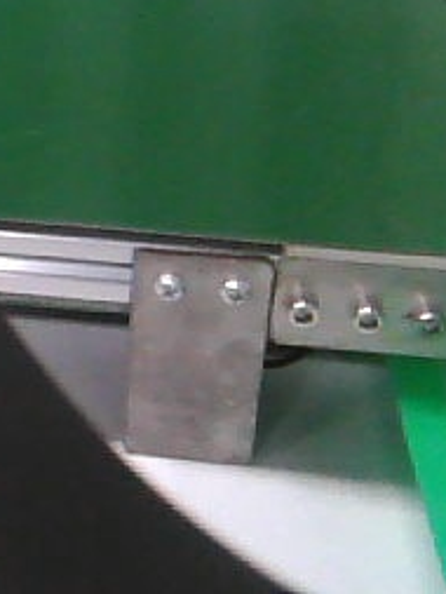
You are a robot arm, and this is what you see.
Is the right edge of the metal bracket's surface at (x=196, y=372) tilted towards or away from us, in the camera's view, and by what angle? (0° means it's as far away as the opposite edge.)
2° away from us.
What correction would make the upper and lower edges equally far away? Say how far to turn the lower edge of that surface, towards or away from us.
Turn it 45° towards us.
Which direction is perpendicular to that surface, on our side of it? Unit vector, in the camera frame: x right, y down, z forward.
x=0.04, y=0.67, z=-0.74
